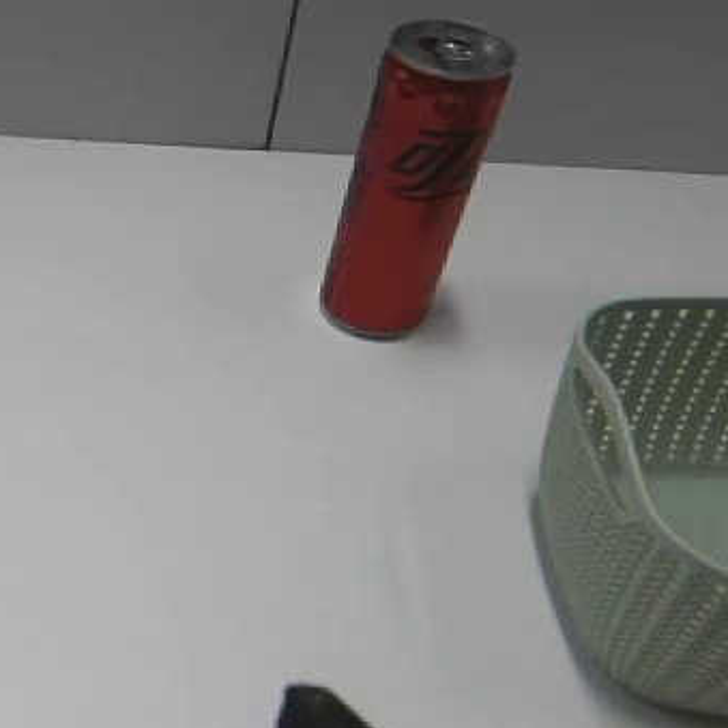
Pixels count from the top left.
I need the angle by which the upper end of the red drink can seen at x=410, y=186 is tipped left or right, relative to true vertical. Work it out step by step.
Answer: Ends: upper x=458, y=22; lower x=366, y=335
Axis, lower to upper (right, down, forward): [0.21, -0.77, -0.60]
Up: [0.23, -0.75, -0.62]
Result: left by 1 degree
